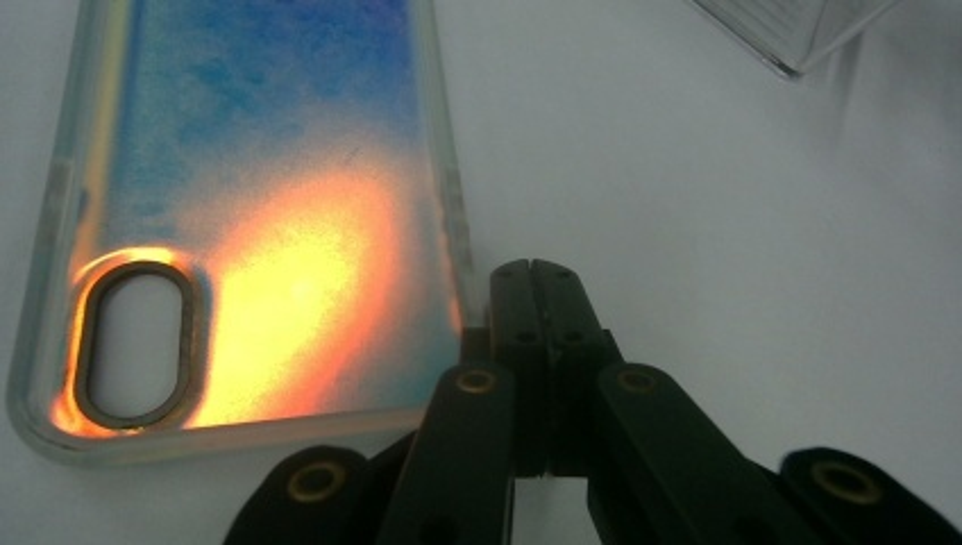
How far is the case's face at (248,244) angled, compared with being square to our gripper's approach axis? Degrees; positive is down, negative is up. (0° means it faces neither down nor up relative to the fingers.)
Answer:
-39
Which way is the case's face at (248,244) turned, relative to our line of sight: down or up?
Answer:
up
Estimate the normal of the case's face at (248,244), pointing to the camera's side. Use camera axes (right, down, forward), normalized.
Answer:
x=0.33, y=-0.34, z=-0.88
